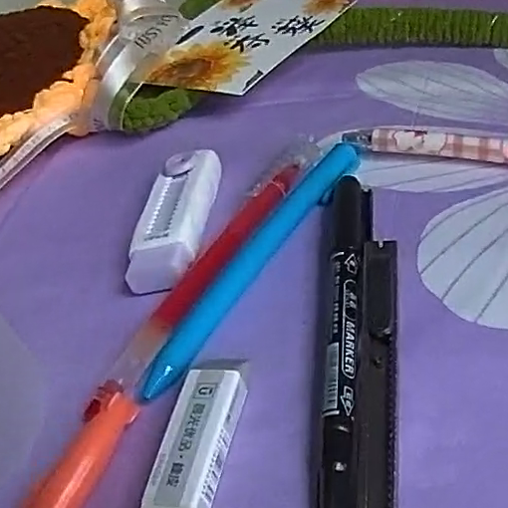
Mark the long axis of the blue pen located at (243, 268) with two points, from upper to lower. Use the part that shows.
(352, 144) and (144, 401)
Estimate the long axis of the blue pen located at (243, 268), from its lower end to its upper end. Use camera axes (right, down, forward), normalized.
(0.51, -0.66, 0.55)
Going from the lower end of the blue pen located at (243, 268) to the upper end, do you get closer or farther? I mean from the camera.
farther
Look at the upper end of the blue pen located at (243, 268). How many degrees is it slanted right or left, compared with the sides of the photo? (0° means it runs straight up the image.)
39° right
